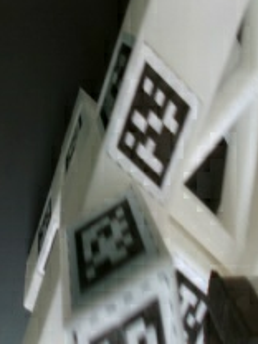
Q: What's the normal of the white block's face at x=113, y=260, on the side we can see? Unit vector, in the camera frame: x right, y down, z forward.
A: [-0.23, -0.89, -0.40]
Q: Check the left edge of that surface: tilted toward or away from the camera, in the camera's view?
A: away
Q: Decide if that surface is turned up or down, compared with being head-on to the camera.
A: up
